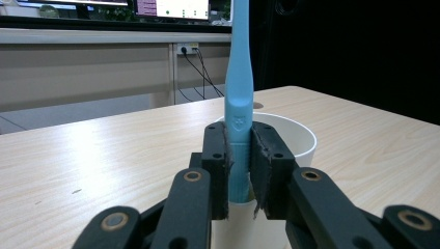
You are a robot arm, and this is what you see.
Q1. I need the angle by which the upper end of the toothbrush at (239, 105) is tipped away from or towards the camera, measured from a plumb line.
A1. 13 degrees away from the camera.

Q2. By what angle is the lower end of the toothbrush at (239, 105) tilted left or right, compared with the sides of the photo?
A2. 0 degrees.

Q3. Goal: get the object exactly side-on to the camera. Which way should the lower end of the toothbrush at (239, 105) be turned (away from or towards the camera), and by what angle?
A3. Turn it 6 degrees towards the camera.

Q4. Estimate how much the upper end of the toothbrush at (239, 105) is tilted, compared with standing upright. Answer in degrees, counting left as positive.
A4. 6

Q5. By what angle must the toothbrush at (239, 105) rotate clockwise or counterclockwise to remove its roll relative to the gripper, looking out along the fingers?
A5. Turn it 1 degree clockwise.

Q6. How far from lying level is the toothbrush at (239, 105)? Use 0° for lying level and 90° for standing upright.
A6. 76 degrees.

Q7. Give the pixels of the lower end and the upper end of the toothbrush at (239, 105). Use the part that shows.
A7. (240, 202) and (239, 0)

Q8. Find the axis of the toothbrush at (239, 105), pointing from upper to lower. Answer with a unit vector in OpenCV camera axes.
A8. [0.02, 0.98, 0.17]

